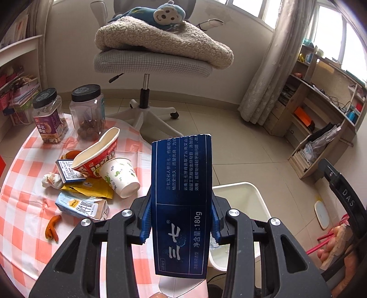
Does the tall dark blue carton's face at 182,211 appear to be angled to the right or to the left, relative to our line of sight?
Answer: to the left
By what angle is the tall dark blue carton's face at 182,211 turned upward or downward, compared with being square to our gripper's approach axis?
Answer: 27 deg upward
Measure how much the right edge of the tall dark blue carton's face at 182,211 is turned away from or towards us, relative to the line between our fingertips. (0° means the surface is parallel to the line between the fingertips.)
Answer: 11 deg towards us
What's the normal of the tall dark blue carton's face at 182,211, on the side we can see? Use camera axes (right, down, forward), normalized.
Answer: x=-0.15, y=-0.21, z=-0.97
